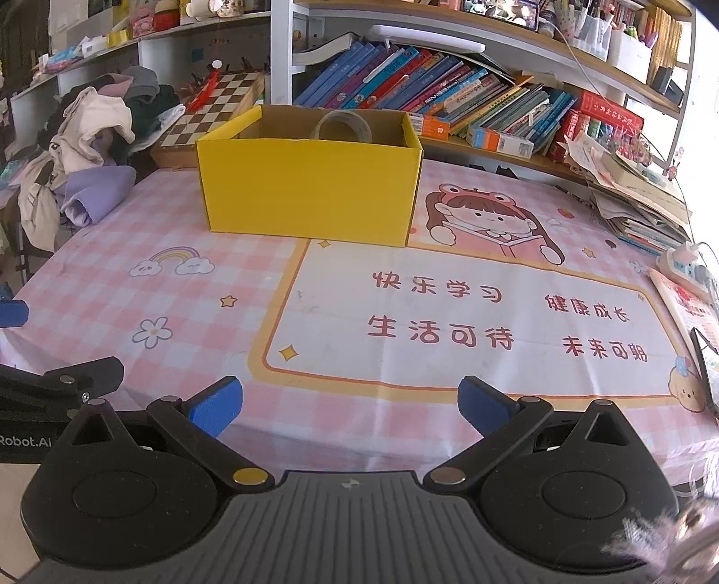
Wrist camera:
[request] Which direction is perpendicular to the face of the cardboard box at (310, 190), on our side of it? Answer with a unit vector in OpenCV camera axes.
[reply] (-0.07, 0.67, -0.74)
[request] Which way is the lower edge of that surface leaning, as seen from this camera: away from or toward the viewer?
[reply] Away from the viewer
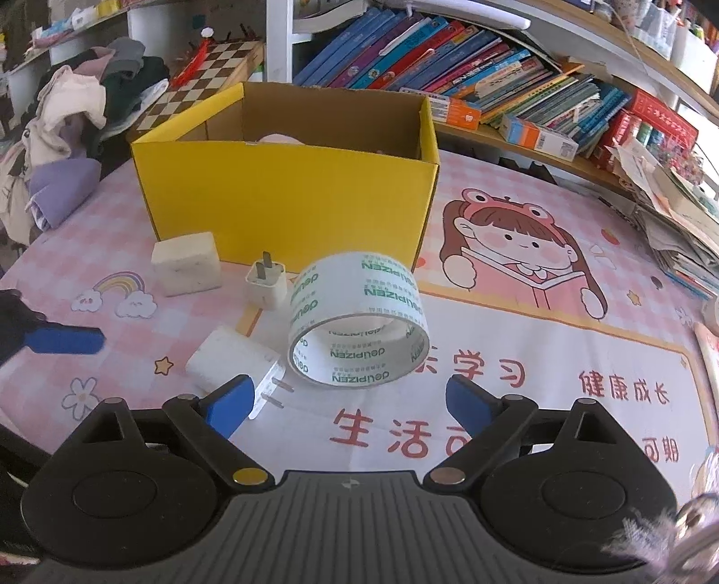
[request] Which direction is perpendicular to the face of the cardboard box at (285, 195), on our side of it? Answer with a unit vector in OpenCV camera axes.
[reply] (-0.14, 0.72, -0.68)
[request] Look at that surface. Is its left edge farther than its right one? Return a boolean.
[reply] True
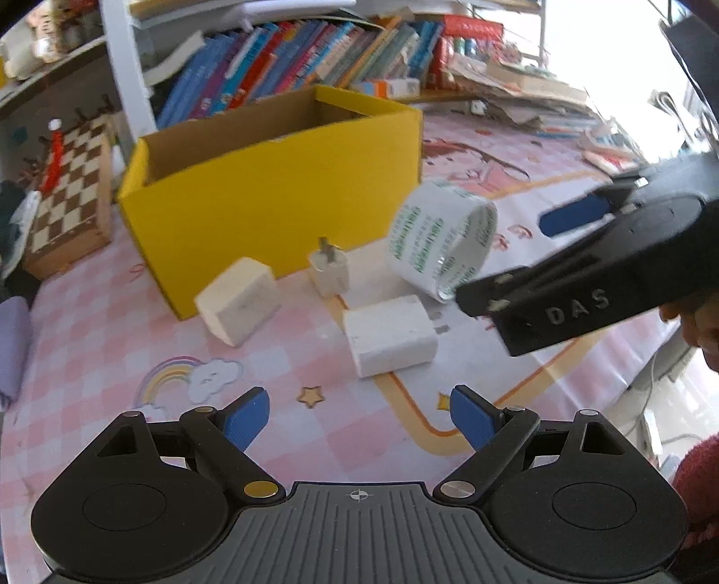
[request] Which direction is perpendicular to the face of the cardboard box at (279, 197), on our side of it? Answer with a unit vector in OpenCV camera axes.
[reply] (0.50, 0.59, -0.63)
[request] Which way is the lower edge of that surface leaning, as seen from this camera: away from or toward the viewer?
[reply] Away from the viewer
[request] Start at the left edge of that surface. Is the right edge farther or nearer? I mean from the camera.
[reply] Farther
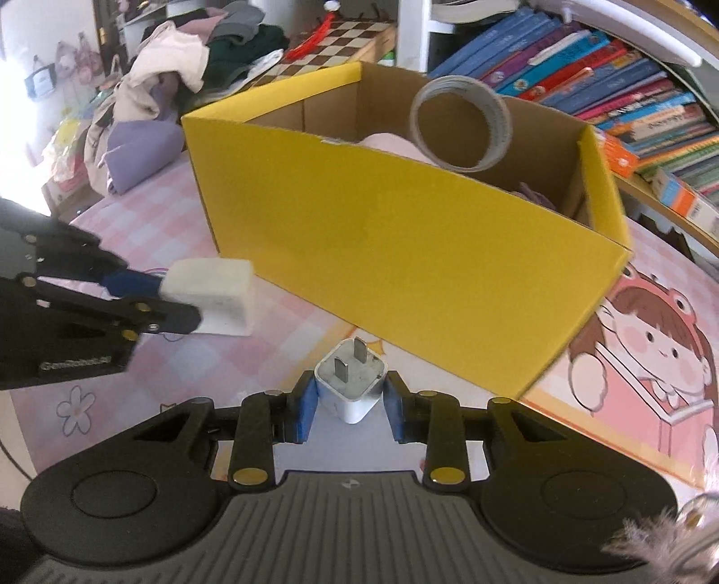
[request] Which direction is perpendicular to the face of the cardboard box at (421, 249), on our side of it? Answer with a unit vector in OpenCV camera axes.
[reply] (-0.50, 0.63, -0.59)
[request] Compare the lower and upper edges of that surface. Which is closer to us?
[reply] The upper edge
